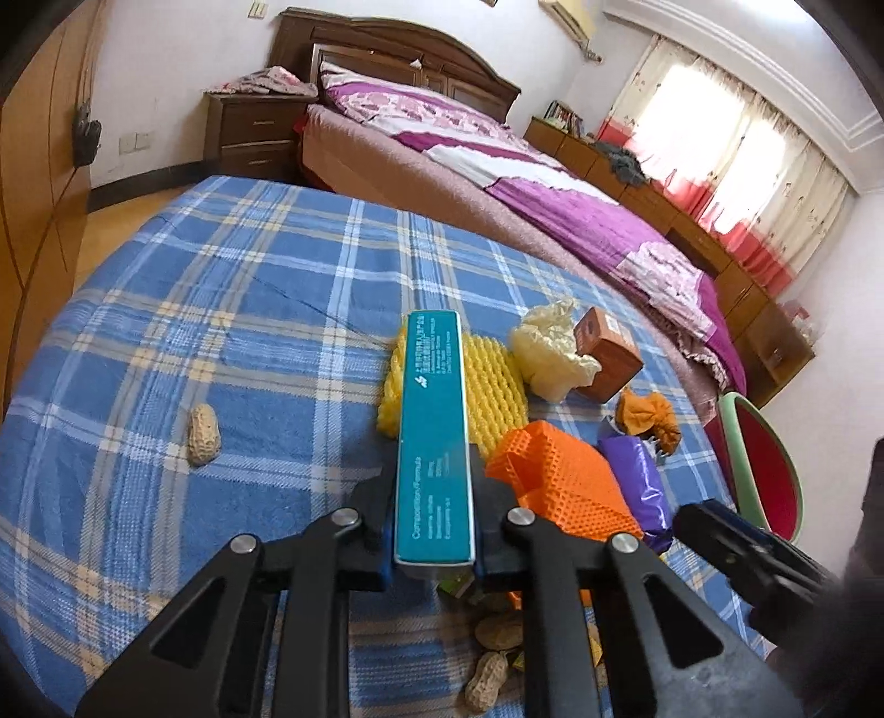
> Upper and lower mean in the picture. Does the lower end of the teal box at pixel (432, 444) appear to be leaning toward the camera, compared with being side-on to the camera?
yes
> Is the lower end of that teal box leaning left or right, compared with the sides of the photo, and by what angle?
1° right
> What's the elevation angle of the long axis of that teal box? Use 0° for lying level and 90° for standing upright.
2°
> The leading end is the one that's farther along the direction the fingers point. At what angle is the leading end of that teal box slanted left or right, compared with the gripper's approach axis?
1° left
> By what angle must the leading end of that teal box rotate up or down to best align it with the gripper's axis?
turn it 34° down
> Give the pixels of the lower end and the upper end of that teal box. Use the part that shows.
(434, 577) and (431, 310)
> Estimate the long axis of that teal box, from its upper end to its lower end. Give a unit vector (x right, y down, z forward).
[0.03, 0.75, -0.66]
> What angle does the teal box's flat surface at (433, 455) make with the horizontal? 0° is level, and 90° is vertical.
23°
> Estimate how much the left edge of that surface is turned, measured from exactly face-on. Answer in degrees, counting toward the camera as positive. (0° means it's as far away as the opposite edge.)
-2
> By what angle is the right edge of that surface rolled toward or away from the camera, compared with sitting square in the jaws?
2° toward the camera
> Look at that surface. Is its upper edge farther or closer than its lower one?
farther
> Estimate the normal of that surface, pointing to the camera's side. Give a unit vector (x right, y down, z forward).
[-0.02, -0.66, -0.75]
